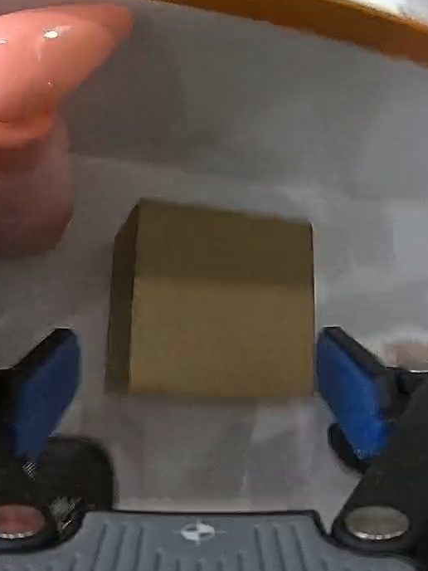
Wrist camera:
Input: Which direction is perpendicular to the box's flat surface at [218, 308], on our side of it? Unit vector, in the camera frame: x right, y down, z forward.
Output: (0.32, -0.14, -0.94)
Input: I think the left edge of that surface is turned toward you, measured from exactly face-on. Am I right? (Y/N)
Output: Y
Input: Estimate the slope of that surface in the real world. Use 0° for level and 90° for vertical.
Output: 3°
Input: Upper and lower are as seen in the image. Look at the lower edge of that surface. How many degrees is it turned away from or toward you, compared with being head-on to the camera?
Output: Toward by 6°
